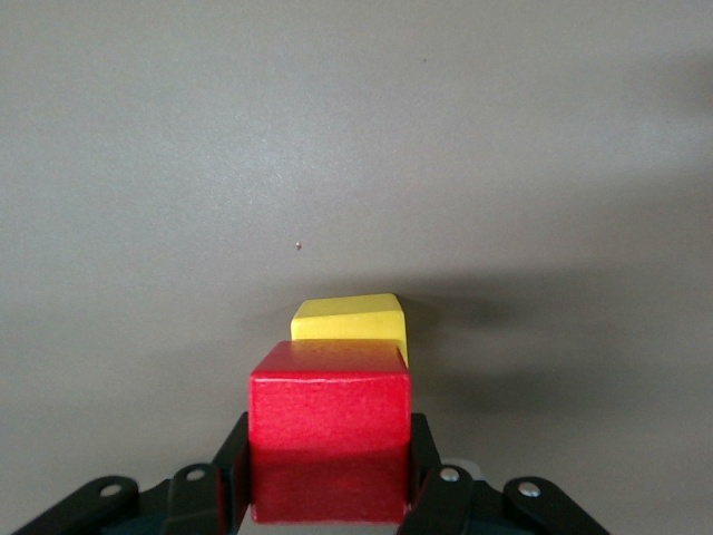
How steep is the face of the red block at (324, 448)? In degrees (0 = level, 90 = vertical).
4 degrees.
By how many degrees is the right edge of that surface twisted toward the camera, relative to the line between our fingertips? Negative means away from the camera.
0
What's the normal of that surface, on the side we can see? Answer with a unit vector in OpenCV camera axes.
x=-0.01, y=0.06, z=-1.00
